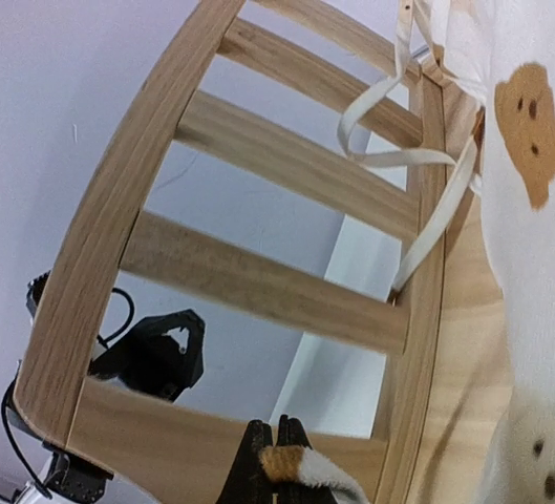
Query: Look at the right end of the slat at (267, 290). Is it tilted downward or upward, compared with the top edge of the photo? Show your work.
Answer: Ends: right (406, 337); left (129, 238)
Result: Downward.
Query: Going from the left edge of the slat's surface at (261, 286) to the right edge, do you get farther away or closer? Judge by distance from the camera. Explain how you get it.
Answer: Normal (right, down, forward): [0.39, -0.18, -0.90]
Result: Farther away.
